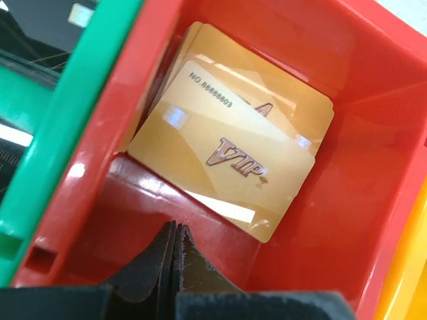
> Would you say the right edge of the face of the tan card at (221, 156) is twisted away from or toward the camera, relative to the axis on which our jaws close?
away
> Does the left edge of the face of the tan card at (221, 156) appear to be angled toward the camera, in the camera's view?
yes
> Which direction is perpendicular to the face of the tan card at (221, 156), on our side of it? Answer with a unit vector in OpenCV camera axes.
x=0.28, y=0.02, z=-0.96
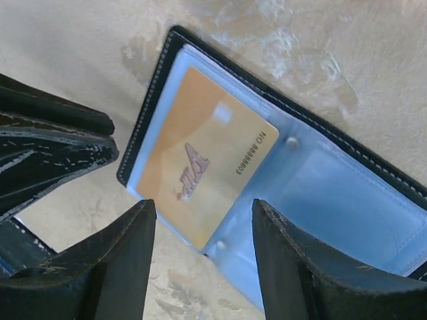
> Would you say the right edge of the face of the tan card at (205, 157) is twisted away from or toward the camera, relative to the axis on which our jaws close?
toward
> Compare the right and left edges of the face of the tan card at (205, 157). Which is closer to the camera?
right
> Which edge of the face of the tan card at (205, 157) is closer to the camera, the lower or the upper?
upper
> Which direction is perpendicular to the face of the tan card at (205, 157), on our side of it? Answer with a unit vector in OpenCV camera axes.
x=-0.49, y=0.29, z=-0.82
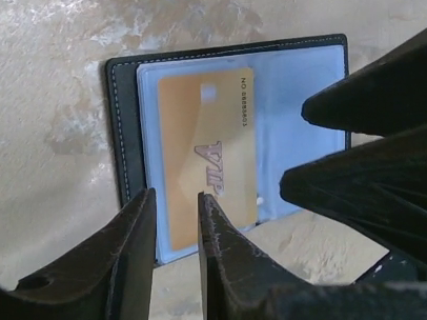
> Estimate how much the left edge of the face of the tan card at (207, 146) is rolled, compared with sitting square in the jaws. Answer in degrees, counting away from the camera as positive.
-36
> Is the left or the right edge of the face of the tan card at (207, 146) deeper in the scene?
right
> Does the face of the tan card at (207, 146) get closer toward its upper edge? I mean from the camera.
yes
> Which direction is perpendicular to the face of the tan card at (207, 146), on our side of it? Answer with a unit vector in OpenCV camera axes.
x=0.62, y=0.21, z=-0.75
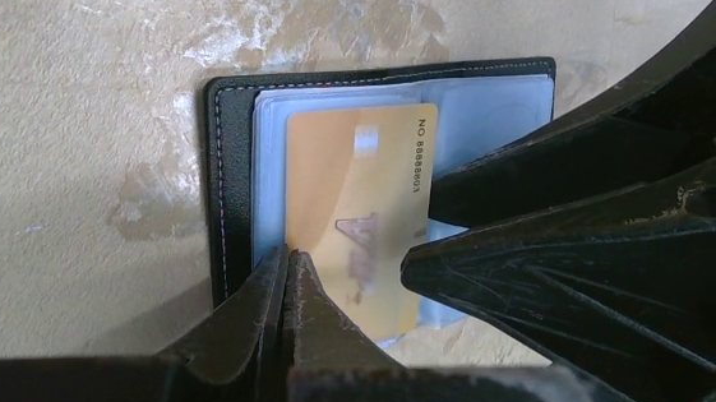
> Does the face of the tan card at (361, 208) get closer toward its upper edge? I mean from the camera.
yes
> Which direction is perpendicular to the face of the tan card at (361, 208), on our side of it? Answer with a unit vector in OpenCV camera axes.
x=0.52, y=0.30, z=-0.80
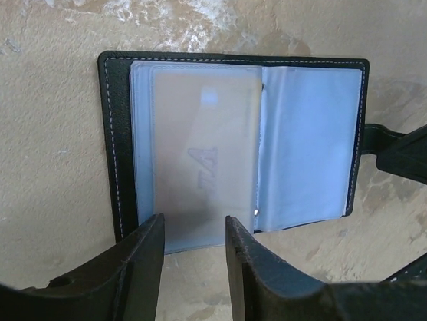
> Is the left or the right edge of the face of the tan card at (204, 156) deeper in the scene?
right
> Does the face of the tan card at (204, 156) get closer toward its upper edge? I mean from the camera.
yes
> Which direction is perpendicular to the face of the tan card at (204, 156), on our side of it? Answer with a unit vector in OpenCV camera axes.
x=0.35, y=0.24, z=-0.90
